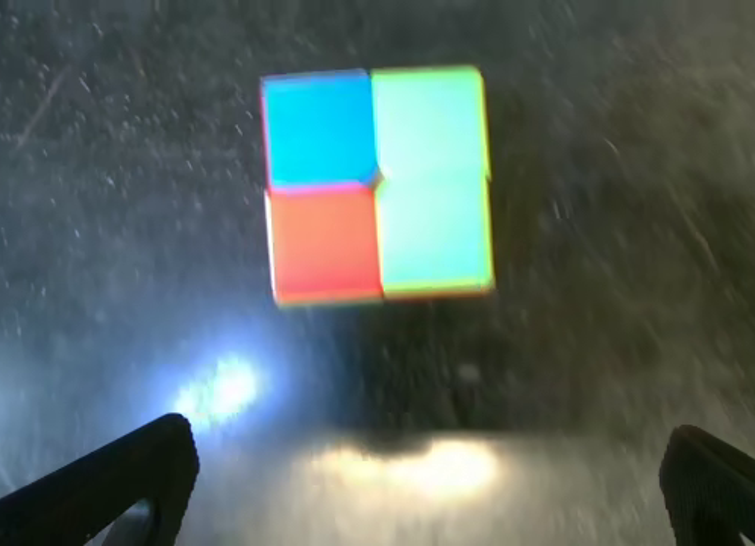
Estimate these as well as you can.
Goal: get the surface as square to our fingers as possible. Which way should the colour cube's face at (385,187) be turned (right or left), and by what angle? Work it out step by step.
Normal (right, down, forward): x=-0.09, y=-0.01, z=-1.00
Fingers: x=0.11, y=-0.47, z=0.88
Result: turn it 2 degrees left
